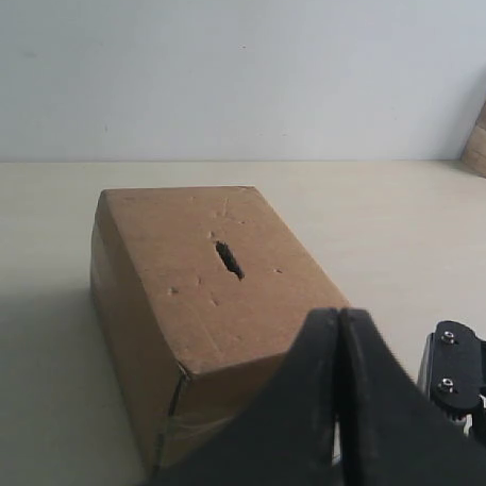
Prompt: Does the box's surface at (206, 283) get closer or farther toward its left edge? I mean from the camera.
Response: closer

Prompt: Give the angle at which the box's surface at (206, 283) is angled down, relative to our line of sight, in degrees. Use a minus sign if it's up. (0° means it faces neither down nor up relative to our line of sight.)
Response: -51

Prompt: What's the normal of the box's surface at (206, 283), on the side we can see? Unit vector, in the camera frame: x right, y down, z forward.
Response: x=0.21, y=-0.81, z=-0.55

